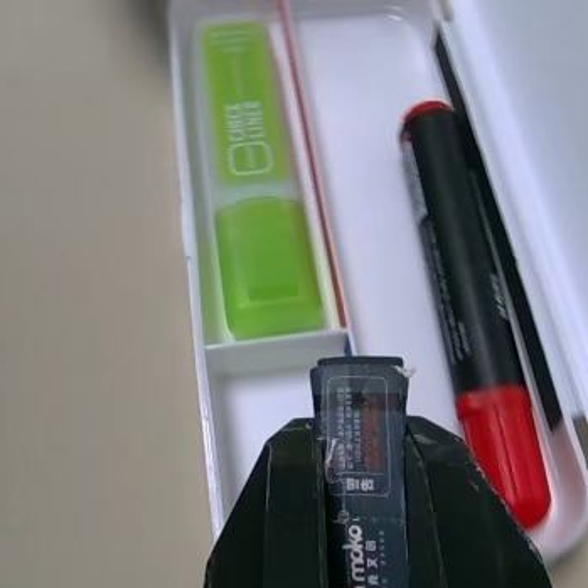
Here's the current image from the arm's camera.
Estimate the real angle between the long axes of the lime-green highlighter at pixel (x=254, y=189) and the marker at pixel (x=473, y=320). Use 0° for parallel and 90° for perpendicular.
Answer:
1 deg.
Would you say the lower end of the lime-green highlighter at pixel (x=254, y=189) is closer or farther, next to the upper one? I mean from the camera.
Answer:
Closer.
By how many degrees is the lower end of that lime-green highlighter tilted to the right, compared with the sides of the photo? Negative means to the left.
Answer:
8
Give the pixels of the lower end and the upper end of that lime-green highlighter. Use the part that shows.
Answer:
(x=275, y=335) and (x=231, y=22)
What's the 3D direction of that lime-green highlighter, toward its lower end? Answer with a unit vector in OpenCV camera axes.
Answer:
[0.13, 0.86, -0.50]
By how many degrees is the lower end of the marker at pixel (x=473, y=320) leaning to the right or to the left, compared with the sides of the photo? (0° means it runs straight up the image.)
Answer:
14 deg right.
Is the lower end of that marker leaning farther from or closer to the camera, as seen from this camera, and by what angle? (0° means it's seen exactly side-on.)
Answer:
29 deg closer.
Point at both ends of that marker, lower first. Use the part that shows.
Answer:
(x=526, y=528) and (x=417, y=105)
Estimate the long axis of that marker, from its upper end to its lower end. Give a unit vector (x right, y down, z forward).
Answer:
[0.12, 0.85, -0.52]
